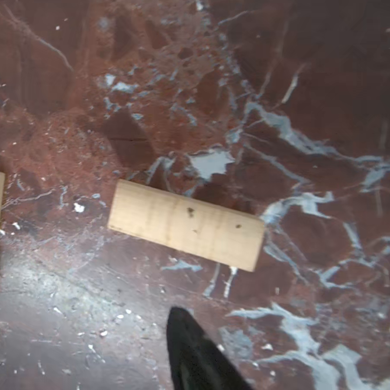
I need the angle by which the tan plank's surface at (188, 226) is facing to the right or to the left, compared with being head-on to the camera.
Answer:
9 degrees right.
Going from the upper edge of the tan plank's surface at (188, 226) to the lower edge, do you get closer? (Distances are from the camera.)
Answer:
Nope.
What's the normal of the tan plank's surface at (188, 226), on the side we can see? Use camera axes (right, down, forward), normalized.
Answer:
[0.17, 0.18, -0.97]
